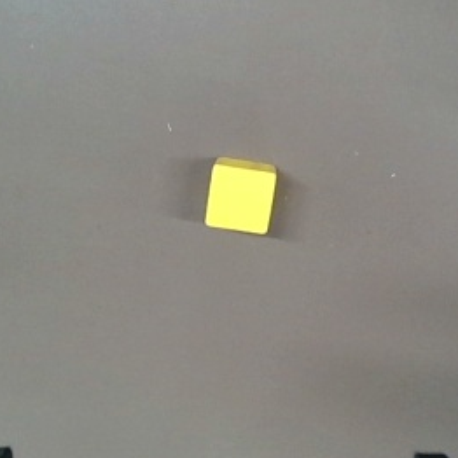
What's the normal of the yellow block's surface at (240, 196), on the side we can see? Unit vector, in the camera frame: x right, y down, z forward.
(-0.12, 0.22, -0.97)
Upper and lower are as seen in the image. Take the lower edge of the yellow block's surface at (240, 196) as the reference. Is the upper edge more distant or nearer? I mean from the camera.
Nearer
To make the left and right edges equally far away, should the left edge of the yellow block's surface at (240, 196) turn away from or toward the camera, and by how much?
Turn it toward the camera by 6 degrees
